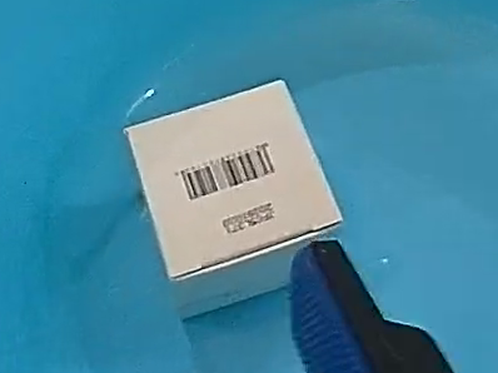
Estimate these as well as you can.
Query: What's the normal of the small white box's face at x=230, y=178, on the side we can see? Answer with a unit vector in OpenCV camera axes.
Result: x=0.01, y=-0.39, z=-0.92
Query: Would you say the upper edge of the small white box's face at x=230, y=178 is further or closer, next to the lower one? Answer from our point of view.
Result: Further.
